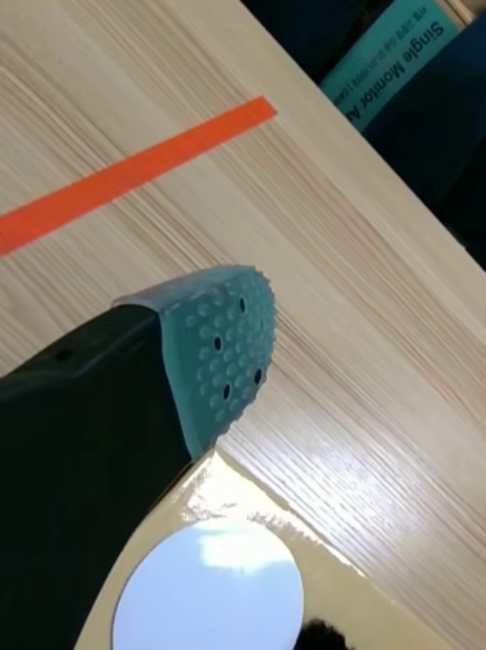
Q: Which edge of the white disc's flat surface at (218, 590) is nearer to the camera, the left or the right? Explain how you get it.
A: Normal (right, down, forward): [0.35, -0.36, -0.86]
Result: The left edge
